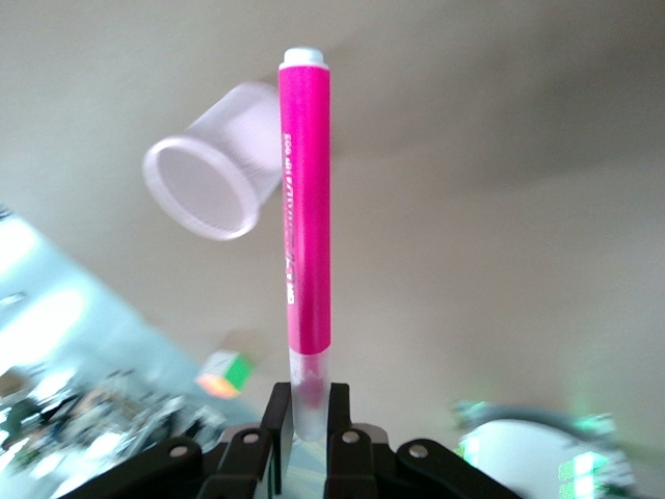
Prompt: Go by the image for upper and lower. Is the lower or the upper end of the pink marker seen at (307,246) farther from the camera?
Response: Lower

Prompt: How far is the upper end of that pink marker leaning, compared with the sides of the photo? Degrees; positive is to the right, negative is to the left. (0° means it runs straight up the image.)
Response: -2

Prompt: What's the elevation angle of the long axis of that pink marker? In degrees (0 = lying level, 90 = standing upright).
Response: 24°

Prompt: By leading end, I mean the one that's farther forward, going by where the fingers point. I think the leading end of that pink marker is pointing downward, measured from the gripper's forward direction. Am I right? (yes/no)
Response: Yes

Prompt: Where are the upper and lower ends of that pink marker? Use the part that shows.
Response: (301,48) and (312,440)

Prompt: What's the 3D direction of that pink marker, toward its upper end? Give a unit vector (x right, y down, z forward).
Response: (0.00, -0.93, -0.37)

